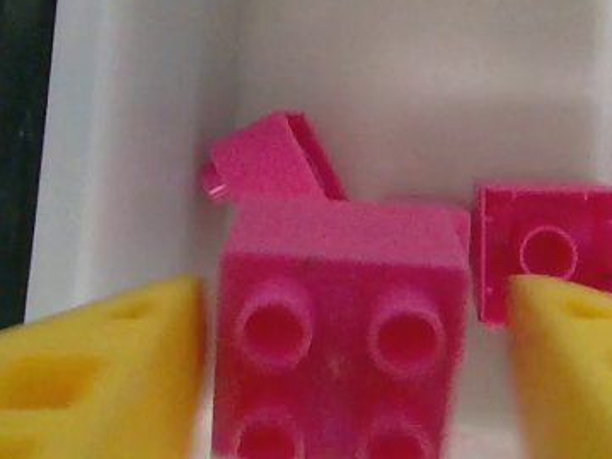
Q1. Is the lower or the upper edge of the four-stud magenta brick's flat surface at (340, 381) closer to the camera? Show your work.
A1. Normal (right, down, forward): x=-0.10, y=0.30, z=-0.95
Result: Upper.

